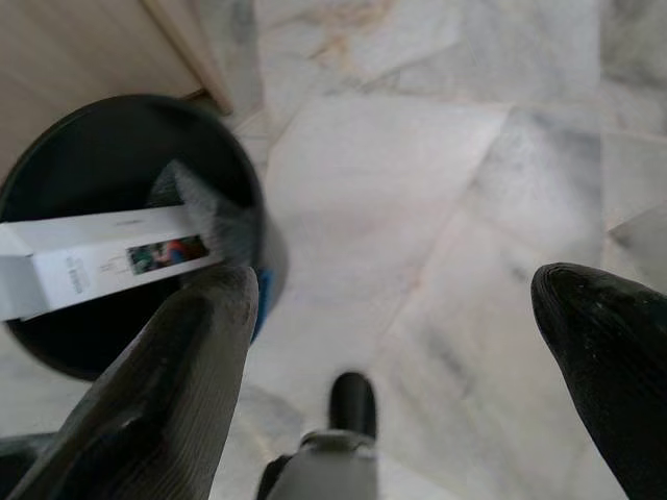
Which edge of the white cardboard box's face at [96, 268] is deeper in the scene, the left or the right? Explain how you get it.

Normal (right, down, forward): (0.82, -0.23, -0.52)
Result: The right edge.

